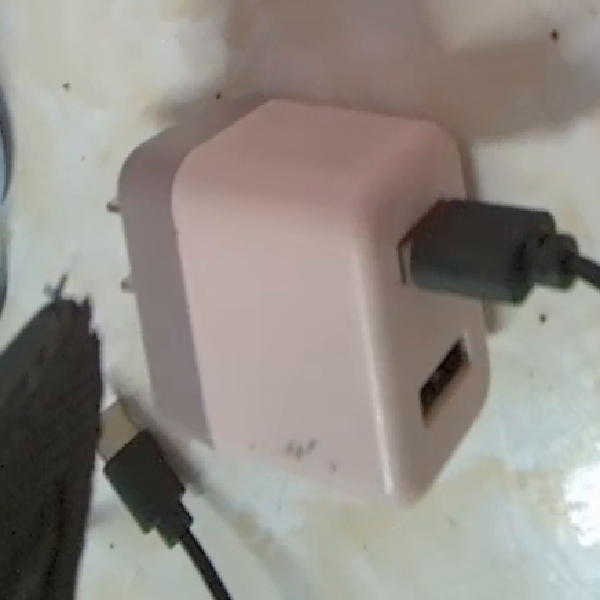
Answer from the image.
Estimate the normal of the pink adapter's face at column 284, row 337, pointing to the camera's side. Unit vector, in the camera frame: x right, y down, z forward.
x=-0.53, y=0.50, z=-0.69
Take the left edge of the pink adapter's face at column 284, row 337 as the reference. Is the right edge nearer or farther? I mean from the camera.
Nearer
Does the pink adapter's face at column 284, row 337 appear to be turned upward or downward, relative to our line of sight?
Down
